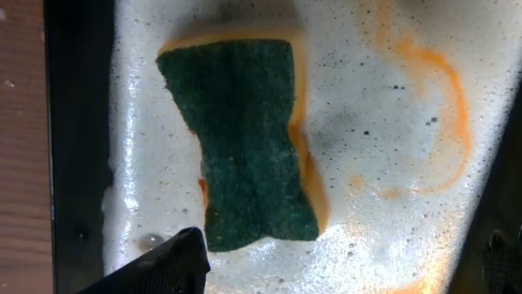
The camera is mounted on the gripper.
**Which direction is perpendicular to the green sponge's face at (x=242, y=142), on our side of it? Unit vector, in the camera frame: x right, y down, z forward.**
(-0.11, 0.27, -0.96)

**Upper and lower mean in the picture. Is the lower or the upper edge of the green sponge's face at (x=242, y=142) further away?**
lower

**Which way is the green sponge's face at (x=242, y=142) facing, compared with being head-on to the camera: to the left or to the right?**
left

